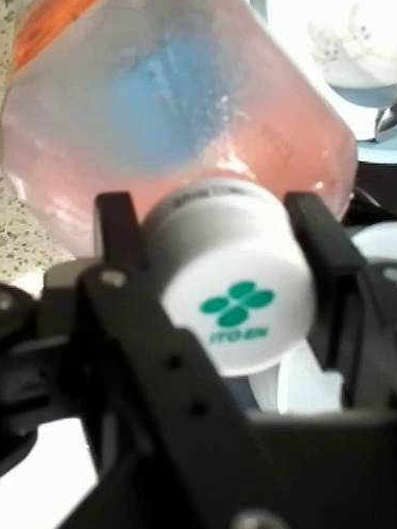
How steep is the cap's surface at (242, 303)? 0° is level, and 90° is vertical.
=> 4°
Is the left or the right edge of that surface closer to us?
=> left
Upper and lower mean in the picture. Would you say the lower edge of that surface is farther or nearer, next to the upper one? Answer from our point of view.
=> farther
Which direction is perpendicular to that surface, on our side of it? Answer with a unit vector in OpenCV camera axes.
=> [0.34, 0.56, -0.76]
